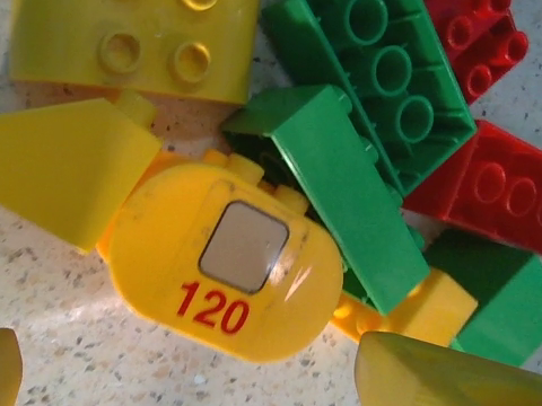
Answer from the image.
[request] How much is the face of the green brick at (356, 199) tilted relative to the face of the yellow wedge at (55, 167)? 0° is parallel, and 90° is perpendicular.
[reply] 0 deg.
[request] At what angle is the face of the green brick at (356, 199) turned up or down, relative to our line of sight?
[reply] 15 deg down.
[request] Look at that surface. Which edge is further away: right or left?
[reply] Right.
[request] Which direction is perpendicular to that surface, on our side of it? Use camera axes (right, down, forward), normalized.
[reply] (0.48, 0.21, -0.85)
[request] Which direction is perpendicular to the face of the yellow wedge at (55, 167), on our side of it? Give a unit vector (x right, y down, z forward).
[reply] (0.48, 0.21, -0.85)
